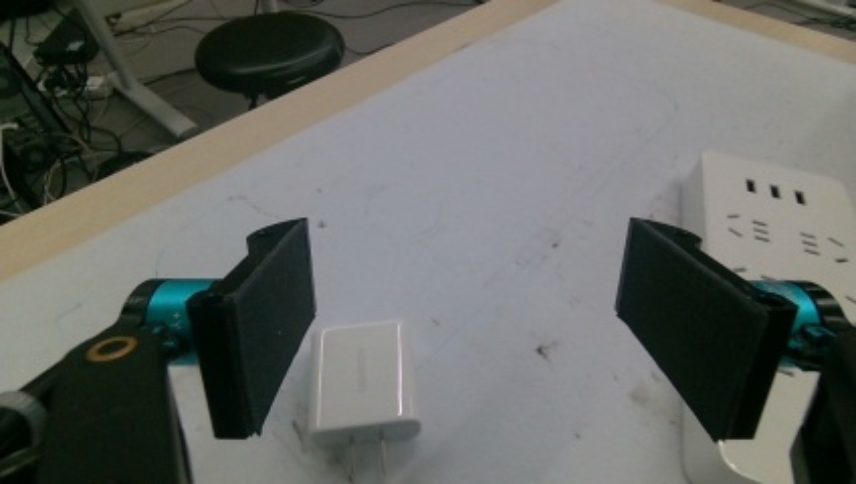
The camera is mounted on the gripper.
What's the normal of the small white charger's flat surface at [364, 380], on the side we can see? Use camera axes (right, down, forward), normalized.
[0.02, -0.64, -0.77]
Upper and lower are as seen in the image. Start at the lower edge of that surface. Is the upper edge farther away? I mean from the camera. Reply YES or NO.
YES
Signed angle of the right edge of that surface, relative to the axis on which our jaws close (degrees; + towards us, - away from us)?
-1
